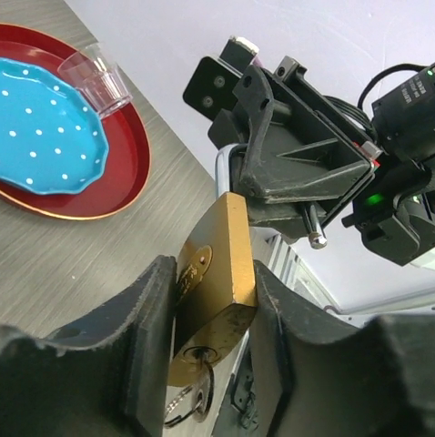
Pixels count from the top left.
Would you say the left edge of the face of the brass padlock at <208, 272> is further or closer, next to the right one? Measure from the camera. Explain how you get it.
Normal (right, down, forward): (-0.82, -0.39, -0.42)
Result: Further

